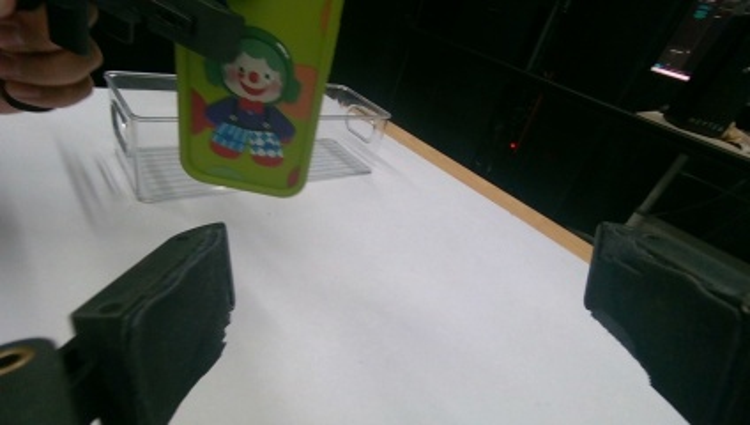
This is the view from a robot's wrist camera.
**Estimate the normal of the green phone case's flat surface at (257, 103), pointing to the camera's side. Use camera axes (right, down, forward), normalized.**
(0.05, 0.60, -0.80)

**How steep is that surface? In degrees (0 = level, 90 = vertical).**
85°.

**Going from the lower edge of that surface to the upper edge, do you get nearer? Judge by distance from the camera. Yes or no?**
Yes.

